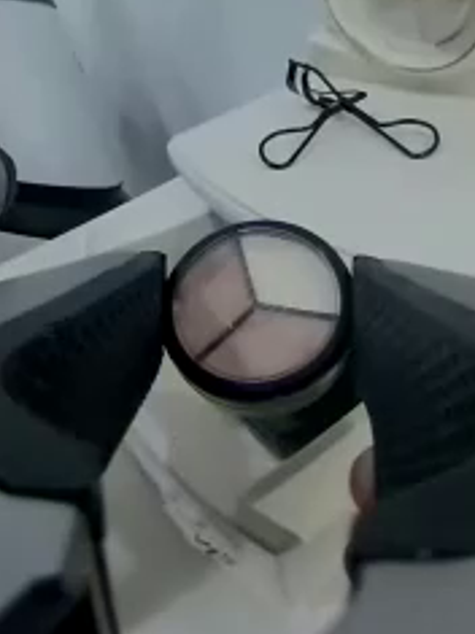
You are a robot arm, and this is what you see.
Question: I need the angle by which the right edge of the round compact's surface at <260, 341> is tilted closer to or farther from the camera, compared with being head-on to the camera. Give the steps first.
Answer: Normal (right, down, forward): x=-0.13, y=-0.08, z=-0.99
Result: Closer by 5°

